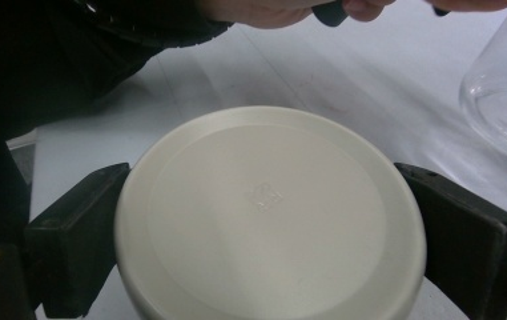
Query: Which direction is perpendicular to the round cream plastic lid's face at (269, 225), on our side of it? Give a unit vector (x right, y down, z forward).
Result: (0.04, -0.63, -0.78)
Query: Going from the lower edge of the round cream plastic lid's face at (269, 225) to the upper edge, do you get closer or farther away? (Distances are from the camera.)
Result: farther away
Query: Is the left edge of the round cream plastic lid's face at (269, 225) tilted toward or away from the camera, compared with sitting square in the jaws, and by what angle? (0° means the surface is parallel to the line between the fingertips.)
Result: away from the camera by 2°
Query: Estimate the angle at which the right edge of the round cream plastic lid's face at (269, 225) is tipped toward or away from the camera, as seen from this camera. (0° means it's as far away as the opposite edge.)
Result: away from the camera by 5°
